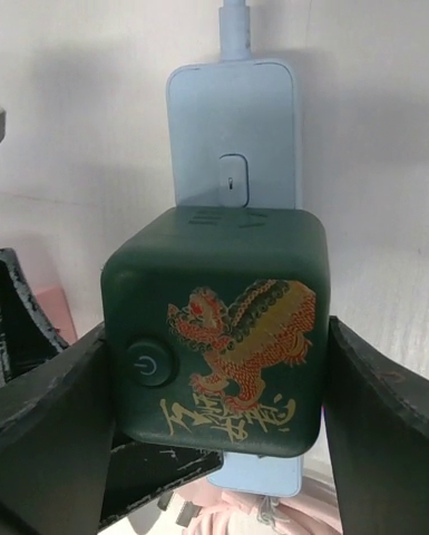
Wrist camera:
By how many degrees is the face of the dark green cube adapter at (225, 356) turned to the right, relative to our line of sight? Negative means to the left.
-10

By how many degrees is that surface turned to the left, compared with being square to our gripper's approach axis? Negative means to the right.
11

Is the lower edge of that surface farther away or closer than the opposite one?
farther away

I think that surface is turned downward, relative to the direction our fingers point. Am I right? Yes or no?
no

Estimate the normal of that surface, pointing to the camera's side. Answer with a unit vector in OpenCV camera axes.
x=-0.18, y=0.30, z=-0.94

